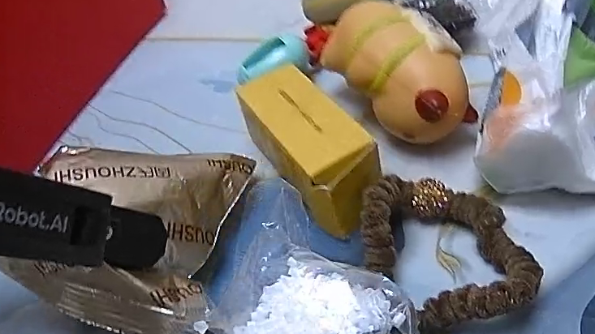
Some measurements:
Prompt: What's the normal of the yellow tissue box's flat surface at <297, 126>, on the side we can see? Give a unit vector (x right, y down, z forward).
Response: (-0.24, -0.67, -0.70)

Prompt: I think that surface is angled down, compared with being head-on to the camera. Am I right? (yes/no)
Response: no

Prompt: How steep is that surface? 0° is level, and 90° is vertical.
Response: 2 degrees

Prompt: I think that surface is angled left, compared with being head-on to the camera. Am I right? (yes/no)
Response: yes

